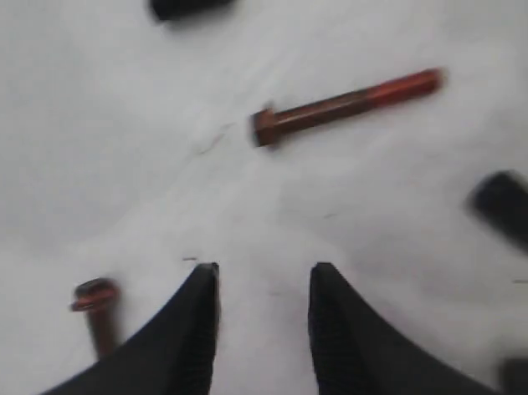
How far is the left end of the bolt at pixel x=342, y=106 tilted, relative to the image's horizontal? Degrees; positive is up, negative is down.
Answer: -16
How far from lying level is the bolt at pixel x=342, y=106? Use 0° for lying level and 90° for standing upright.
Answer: 0°
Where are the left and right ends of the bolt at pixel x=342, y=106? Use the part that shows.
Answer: x=252, y=132 and x=443, y=77
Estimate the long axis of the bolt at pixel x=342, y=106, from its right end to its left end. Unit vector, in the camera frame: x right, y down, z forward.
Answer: x=-0.95, y=0.24, z=0.19
